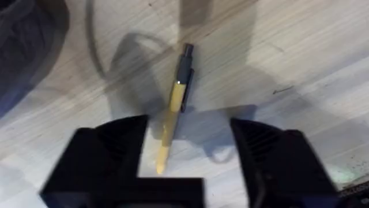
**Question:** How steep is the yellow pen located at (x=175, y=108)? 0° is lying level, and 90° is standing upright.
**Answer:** 0°

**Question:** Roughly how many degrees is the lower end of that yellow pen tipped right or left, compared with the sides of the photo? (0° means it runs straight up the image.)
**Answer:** Left by 15°

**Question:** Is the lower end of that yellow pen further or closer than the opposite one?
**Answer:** Further

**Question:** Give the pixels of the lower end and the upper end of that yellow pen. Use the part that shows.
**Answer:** (x=158, y=173) and (x=191, y=44)

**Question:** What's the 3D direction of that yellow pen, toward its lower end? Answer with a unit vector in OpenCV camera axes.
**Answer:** [-0.24, 0.84, 0.48]

